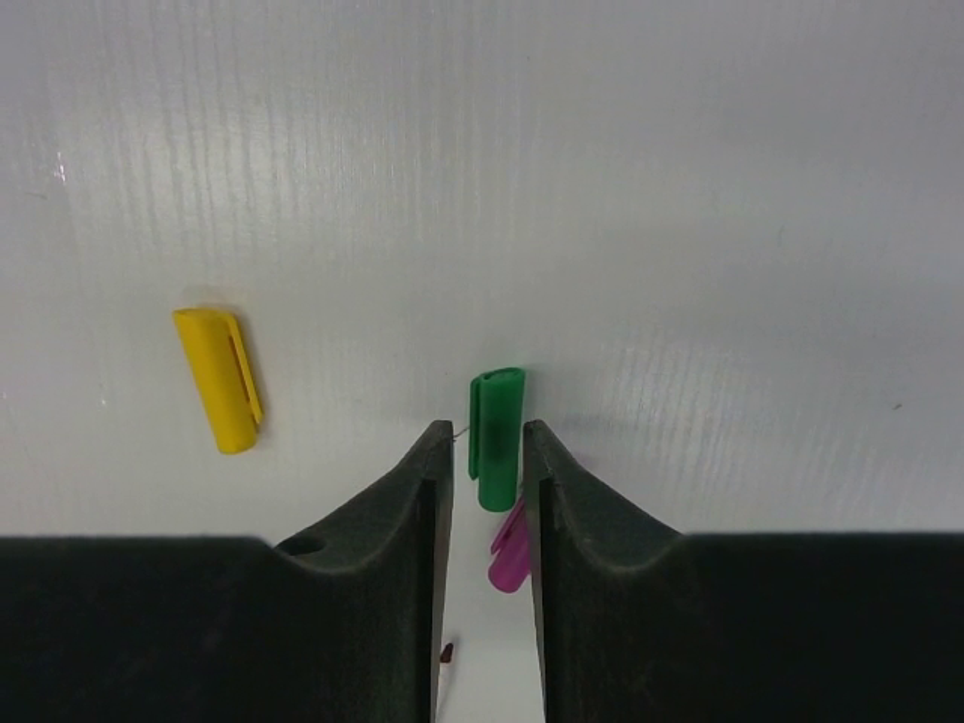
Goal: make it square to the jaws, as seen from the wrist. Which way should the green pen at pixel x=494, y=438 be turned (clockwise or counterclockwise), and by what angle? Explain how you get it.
Ends: upper x=494, y=367; lower x=495, y=511
Axis, lower to upper (right, down, forward): (-0.01, -0.94, -0.35)
Fingers: (0.01, -0.77, 0.64)
Result: 0 degrees.
